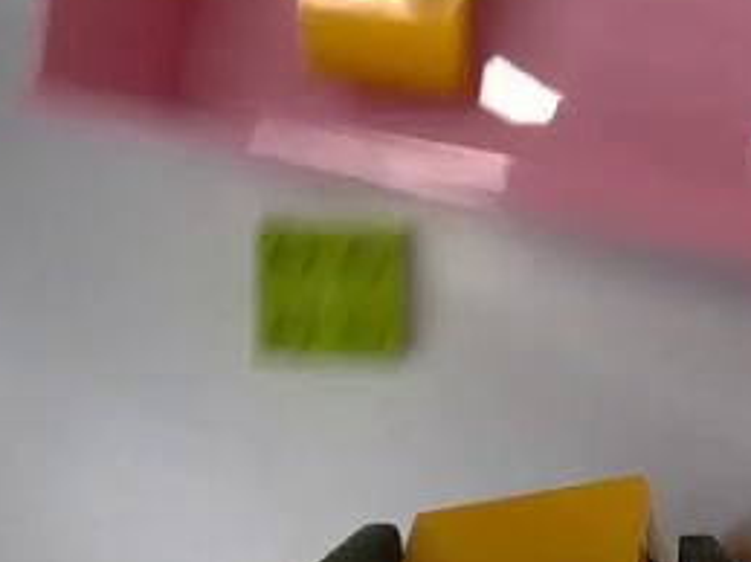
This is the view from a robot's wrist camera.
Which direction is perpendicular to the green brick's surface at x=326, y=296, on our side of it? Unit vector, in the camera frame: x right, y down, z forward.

[-0.15, 0.00, -0.99]

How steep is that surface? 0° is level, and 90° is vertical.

5 deg

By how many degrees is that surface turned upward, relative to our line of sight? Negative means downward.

-1

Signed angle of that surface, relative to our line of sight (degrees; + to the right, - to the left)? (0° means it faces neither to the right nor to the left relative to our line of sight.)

-11

